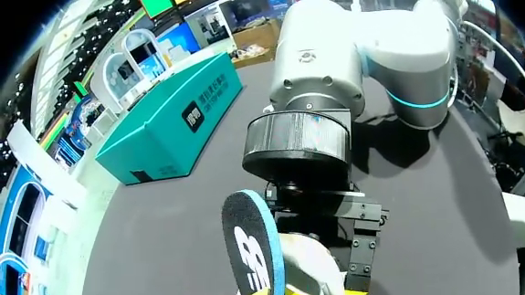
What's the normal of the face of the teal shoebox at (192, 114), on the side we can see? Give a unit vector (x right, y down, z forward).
(0.91, -0.07, -0.40)

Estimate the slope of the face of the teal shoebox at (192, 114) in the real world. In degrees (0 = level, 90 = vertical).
89°

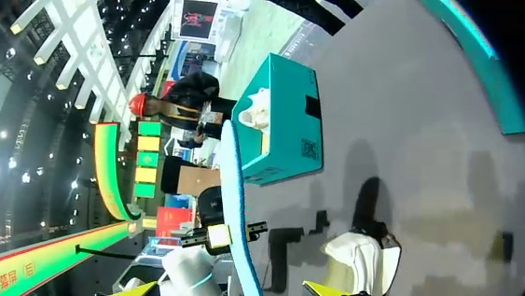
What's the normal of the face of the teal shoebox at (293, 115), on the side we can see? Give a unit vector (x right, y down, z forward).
(0.41, -0.28, -0.86)

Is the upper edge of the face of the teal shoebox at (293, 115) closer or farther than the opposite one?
farther

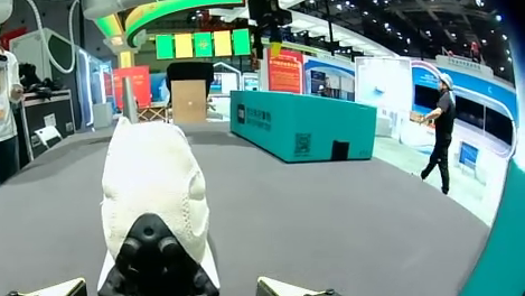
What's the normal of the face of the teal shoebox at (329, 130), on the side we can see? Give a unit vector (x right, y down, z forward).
(0.45, 0.26, -0.86)

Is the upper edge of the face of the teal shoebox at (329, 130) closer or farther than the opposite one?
closer

